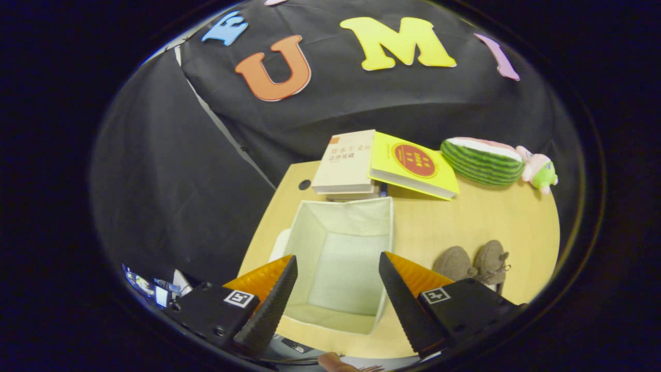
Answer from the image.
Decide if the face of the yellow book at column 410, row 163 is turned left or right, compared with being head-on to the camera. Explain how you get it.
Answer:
Normal (right, down, forward): (0.09, -0.57, -0.82)
Result: Right
